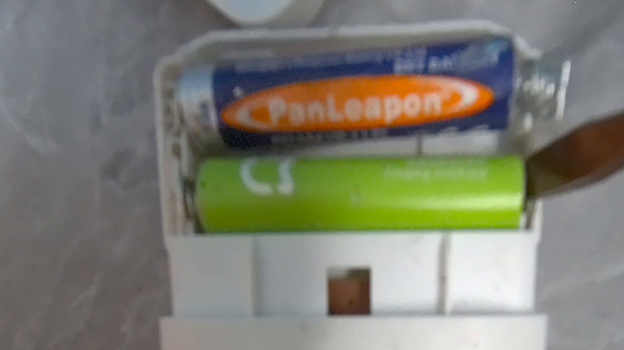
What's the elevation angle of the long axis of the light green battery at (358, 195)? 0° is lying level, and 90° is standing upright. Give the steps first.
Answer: Ends: right (525, 188); left (193, 201)
Axis, left to right (right, down, forward): (0.99, -0.05, -0.13)
Up: (-0.34, -0.18, -0.92)
Result: 12 deg
